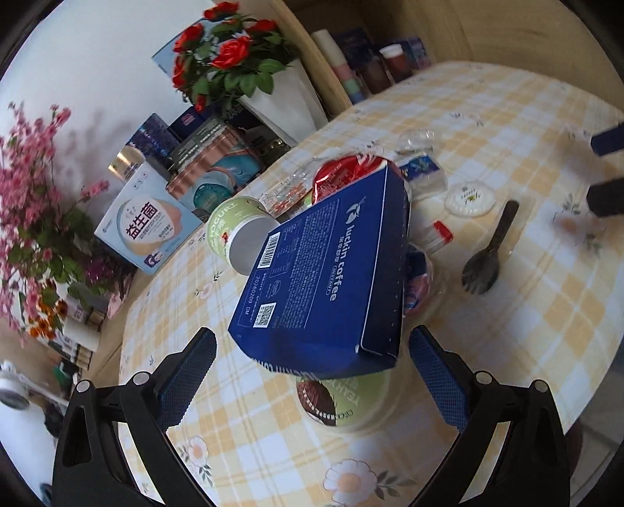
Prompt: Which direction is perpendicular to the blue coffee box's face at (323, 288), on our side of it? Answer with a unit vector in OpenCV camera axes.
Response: (-0.76, -0.46, -0.46)

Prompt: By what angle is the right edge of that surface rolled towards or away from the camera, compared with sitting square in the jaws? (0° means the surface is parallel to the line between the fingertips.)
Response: towards by 51 deg

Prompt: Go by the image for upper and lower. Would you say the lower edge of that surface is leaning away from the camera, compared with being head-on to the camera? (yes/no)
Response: no

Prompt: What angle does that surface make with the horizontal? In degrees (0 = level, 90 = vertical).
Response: 20 deg

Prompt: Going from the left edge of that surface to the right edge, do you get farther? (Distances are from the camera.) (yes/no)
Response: no

